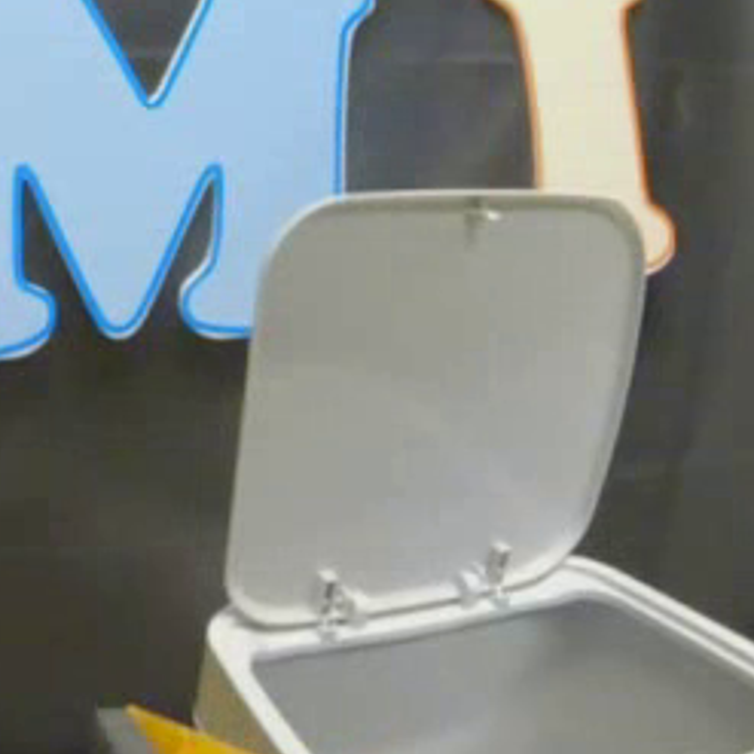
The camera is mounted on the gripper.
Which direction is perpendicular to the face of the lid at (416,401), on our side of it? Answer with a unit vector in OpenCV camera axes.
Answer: [0.47, 0.31, -0.83]
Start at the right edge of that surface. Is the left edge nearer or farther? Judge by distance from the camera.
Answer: Nearer.
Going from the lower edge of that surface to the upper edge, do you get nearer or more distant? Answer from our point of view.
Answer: Nearer.
